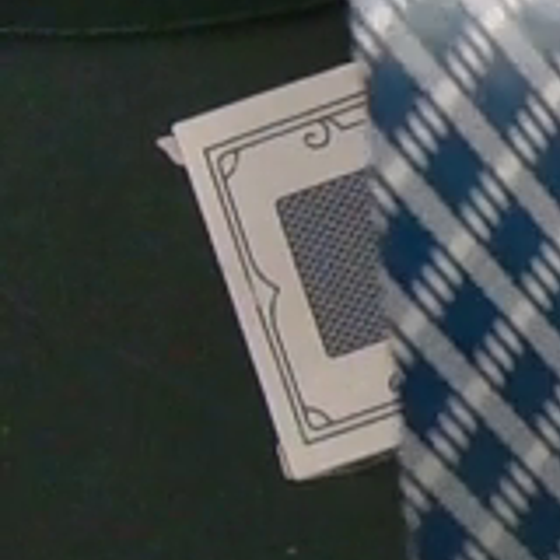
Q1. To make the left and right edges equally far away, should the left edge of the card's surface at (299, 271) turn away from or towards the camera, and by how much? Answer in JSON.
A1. {"turn": "towards", "degrees": 33}

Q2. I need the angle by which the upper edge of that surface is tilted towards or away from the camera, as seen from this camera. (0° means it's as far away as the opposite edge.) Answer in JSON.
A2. {"direction": "away", "degrees": 2}

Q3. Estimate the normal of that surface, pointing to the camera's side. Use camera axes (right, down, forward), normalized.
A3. [-0.55, -0.02, -0.84]

